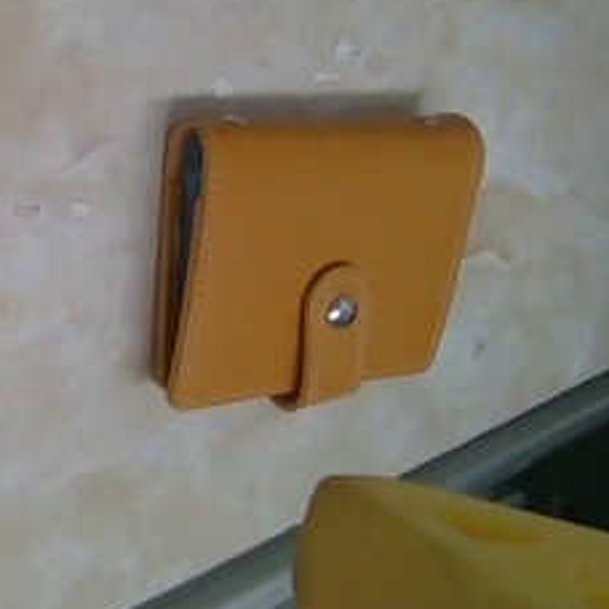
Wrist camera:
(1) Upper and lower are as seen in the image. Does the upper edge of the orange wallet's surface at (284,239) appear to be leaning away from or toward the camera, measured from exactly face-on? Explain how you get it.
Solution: Normal (right, down, forward): x=0.74, y=0.29, z=-0.61
Result: toward
